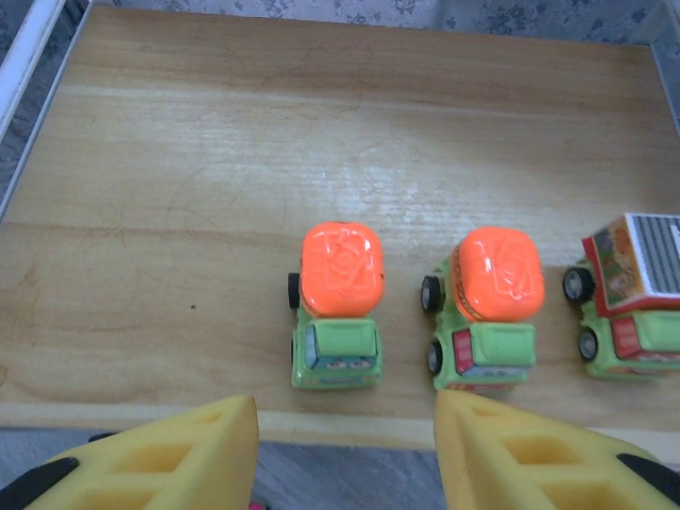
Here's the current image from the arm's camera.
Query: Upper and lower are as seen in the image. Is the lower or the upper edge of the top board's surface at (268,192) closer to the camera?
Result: lower
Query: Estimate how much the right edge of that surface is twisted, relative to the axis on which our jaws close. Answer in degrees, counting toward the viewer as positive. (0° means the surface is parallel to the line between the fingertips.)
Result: -3
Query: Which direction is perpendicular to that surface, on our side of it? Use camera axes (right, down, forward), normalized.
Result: [0.03, -0.39, -0.92]
